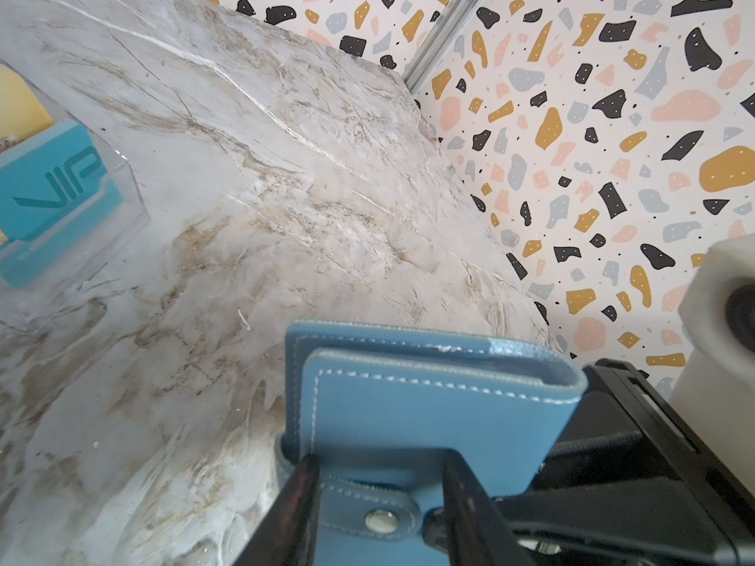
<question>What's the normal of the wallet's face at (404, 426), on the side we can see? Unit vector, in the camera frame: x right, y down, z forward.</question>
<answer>x=0.01, y=0.47, z=-0.88</answer>
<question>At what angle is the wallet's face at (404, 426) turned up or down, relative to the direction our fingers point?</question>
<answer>Down by 2°</answer>
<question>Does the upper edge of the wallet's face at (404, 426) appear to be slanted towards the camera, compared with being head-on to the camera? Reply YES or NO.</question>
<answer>YES</answer>
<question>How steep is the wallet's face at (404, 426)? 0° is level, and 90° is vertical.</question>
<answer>67°</answer>
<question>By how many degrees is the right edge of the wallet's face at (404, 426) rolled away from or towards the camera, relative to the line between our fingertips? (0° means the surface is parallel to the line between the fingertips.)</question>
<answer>0°</answer>
